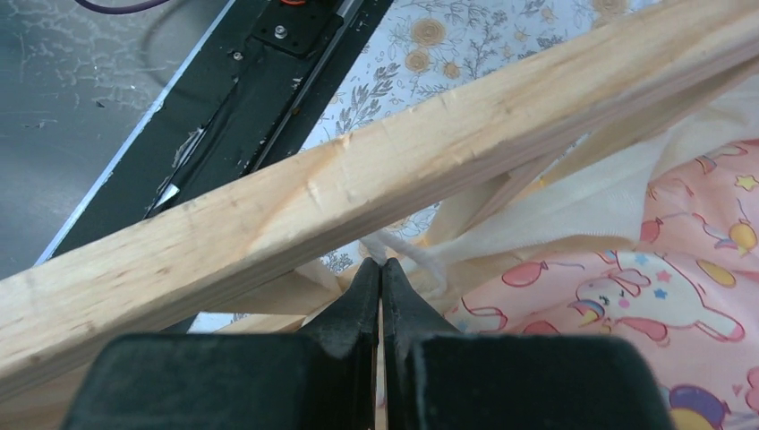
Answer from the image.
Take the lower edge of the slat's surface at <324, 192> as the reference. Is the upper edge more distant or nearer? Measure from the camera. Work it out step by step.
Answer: Normal (right, down, forward): x=0.01, y=-0.25, z=-0.97
Result: More distant
